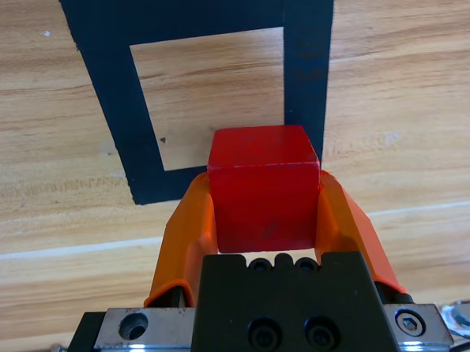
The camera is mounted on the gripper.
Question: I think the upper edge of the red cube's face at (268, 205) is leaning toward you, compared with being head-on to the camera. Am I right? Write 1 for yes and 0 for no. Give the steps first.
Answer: Normal (right, down, forward): [-0.05, 0.49, -0.87]
Result: 1

